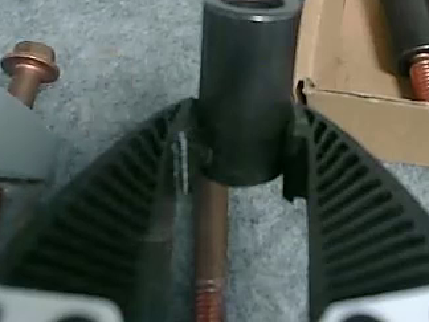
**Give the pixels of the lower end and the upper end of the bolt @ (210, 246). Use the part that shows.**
(208, 321) and (212, 178)

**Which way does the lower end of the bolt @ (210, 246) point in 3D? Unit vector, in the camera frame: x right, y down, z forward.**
x=-0.01, y=0.92, z=-0.39

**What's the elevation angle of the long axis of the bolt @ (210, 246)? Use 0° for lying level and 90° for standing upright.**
4 degrees

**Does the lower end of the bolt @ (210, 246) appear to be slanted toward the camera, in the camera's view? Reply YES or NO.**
YES

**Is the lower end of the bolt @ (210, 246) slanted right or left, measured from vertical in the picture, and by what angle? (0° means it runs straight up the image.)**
1 degree left

